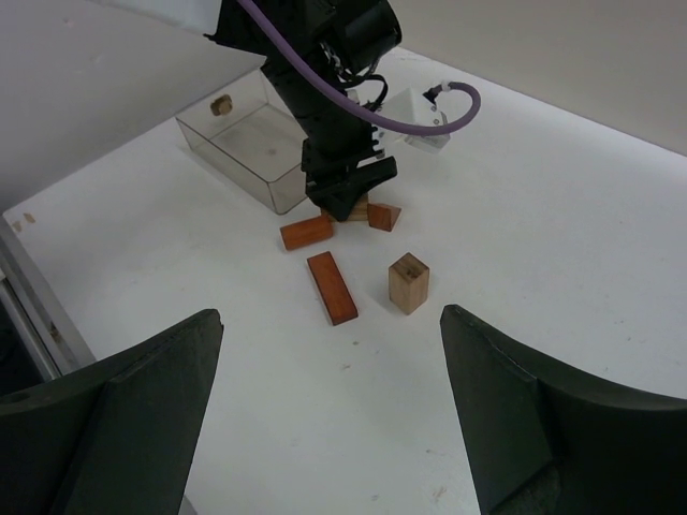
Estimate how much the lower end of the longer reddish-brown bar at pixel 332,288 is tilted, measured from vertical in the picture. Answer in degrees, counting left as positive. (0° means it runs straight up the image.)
-23
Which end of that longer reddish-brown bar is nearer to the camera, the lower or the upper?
The lower end.
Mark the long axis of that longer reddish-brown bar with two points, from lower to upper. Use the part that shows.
346,321 and 318,254
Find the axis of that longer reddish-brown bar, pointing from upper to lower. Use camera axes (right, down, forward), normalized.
x=0.34, y=0.74, z=-0.59
